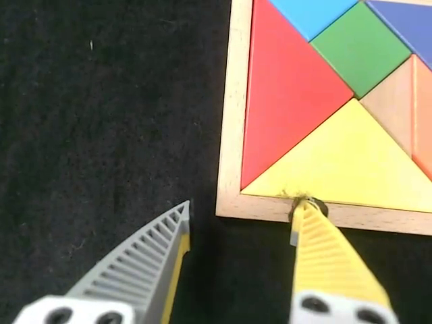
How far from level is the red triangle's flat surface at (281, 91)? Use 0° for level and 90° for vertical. 1 degree
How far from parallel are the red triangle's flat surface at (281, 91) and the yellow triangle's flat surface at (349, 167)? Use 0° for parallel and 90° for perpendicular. 1 degree
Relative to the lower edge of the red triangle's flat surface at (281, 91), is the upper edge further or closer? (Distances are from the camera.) Further
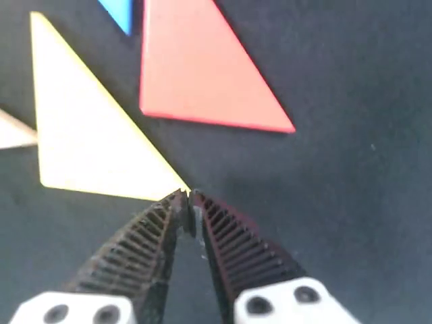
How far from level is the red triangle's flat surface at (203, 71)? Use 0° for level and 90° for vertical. 2 degrees
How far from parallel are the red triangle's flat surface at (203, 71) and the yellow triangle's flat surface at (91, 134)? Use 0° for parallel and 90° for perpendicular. 2 degrees
